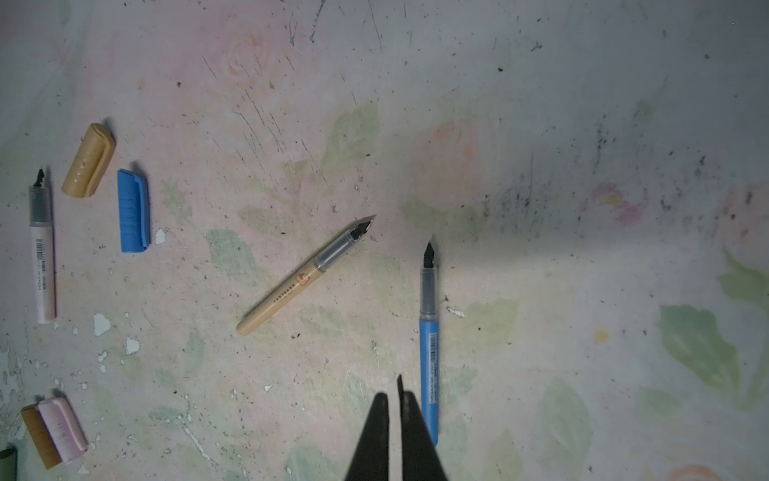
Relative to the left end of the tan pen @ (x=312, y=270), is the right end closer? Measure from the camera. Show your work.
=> Ends: right (x=375, y=216); left (x=238, y=333)
Axis, left to right (right, down, forward): x=0.78, y=-0.59, z=-0.21
Result: yes
